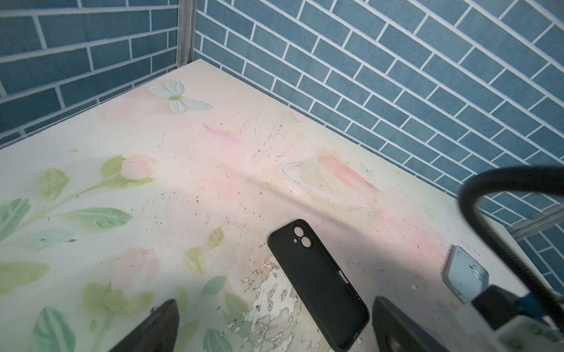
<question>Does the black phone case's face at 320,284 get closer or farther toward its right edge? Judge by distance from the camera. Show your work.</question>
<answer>Normal (right, down, forward): [0.39, -0.69, -0.61]
Result: Farther</answer>
